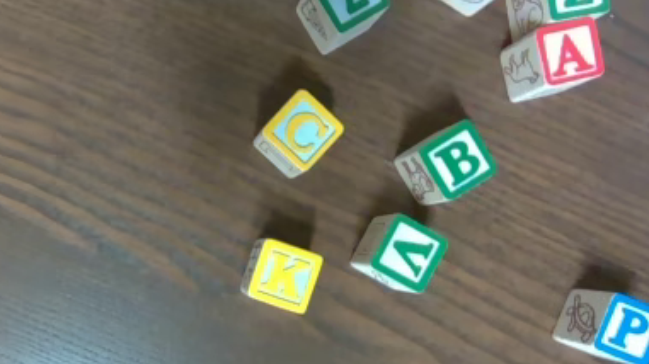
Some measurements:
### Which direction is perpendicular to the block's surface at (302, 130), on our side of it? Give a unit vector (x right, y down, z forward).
x=0.26, y=-0.09, z=-0.96

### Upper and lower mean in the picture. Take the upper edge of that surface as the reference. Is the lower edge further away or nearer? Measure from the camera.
Nearer

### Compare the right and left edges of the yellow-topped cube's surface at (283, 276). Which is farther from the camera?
Right

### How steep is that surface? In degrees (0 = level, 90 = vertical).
1°

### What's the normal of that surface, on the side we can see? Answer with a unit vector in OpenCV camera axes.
x=0.26, y=-0.09, z=-0.96

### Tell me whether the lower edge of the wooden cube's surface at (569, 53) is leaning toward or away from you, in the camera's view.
Toward

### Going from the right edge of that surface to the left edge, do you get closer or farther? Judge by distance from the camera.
Closer

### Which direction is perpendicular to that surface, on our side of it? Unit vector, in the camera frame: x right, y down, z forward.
x=0.26, y=-0.10, z=-0.96

